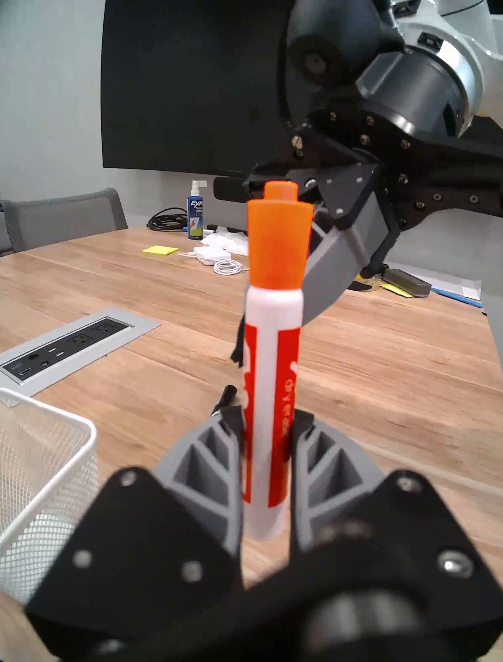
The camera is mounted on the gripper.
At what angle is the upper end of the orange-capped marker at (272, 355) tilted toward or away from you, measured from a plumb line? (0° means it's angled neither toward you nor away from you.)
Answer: away by 10 degrees
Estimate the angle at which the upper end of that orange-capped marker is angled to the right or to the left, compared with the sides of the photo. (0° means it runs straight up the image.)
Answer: right by 3 degrees
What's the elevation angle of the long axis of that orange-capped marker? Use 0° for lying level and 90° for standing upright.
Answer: 79 degrees
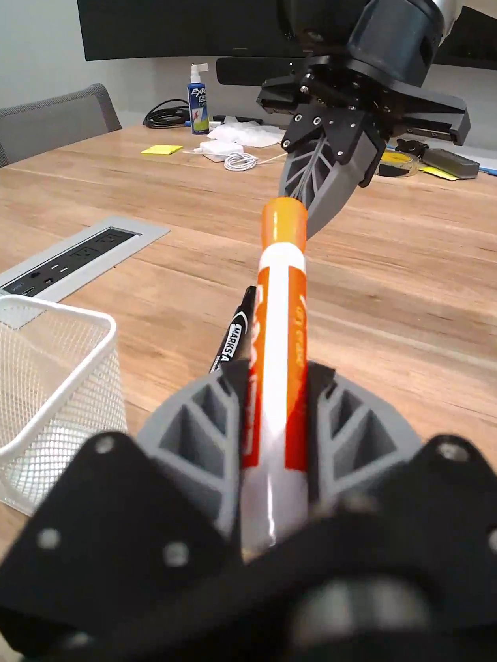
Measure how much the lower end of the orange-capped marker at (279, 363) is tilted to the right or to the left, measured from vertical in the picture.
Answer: left by 3 degrees
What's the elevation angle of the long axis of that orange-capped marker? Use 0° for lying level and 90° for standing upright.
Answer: 16 degrees
